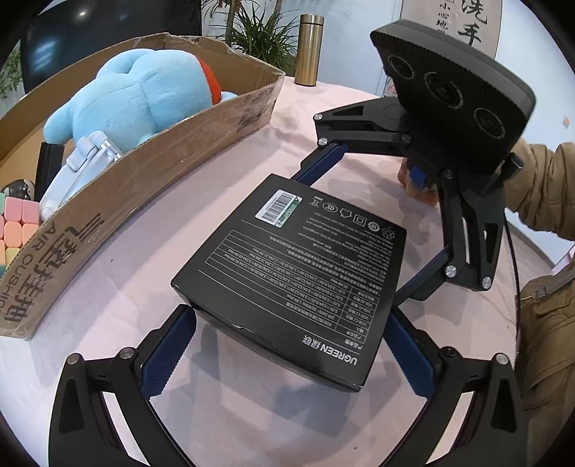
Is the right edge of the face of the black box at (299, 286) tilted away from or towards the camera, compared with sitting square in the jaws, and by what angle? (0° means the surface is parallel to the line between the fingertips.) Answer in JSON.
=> {"direction": "away", "degrees": 3}
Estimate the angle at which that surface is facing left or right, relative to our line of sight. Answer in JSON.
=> {"direction": "right", "degrees": 8}
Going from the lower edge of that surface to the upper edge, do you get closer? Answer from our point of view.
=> nope
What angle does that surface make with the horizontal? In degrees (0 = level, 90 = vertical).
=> 1°
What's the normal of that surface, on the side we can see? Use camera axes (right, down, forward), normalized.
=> x=0.08, y=-0.61, z=-0.79
